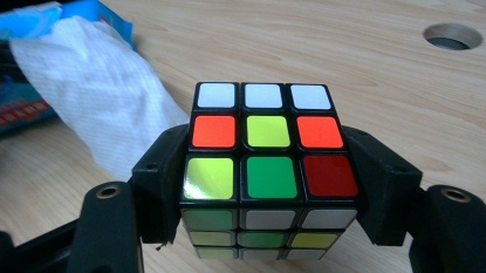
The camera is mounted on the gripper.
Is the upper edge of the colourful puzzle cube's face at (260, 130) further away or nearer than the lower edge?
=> Further away
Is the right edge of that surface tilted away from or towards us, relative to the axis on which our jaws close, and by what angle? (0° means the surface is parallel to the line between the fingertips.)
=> 1° away
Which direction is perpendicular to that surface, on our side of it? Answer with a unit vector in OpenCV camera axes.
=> (0.04, -0.59, -0.81)
